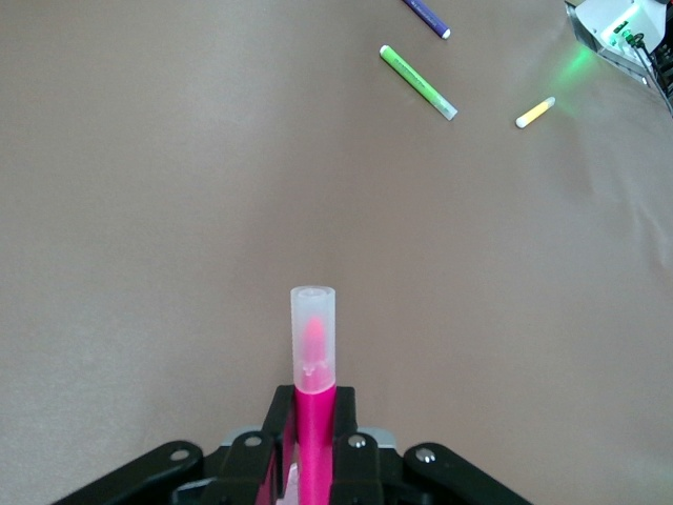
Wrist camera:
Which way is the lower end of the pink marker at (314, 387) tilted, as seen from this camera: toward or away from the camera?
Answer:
away
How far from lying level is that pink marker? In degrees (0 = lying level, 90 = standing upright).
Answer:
32 deg
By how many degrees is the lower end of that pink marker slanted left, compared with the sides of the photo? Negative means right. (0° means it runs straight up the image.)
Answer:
-1
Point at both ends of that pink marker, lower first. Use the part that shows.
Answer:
(315, 504) and (313, 286)
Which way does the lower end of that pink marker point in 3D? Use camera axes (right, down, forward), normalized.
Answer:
[0.00, 1.00, 0.08]
